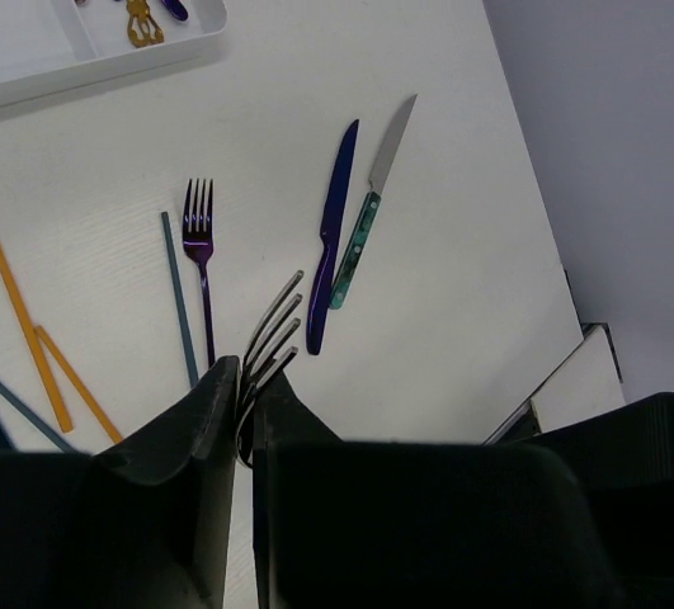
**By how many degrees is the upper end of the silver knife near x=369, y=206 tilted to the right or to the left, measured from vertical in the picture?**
19 degrees right

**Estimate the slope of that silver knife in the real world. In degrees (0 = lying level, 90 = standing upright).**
2 degrees

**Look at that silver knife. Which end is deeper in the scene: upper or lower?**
upper

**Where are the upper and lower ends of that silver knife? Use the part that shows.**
x=408, y=92 and x=333, y=309

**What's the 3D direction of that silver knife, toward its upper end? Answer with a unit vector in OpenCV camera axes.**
(0.31, -0.90, 0.32)

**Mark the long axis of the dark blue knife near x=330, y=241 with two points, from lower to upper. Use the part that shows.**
x=310, y=354 and x=350, y=120

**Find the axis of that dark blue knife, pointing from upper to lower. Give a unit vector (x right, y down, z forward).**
(-0.16, 0.97, -0.17)

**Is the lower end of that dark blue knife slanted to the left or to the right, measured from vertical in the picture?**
left

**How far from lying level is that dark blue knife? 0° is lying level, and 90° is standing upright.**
1 degree

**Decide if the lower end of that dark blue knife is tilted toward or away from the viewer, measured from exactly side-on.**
toward

